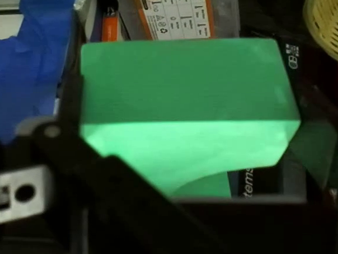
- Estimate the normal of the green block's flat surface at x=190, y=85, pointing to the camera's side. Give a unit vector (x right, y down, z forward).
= [0.09, -0.52, -0.85]
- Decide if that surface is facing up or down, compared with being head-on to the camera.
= Up
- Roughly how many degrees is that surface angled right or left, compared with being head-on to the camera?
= Right by 9°
